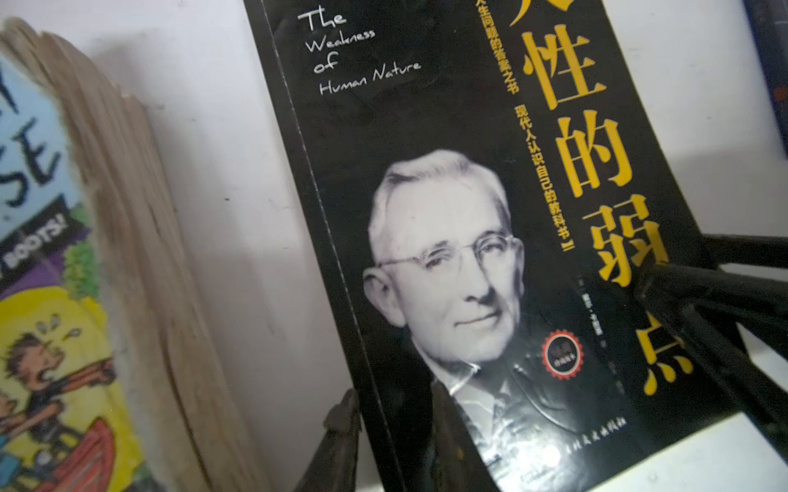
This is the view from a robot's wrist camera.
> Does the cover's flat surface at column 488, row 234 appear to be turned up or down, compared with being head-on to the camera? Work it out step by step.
Normal (right, down, forward): (0.10, -0.13, -0.99)
Result: up
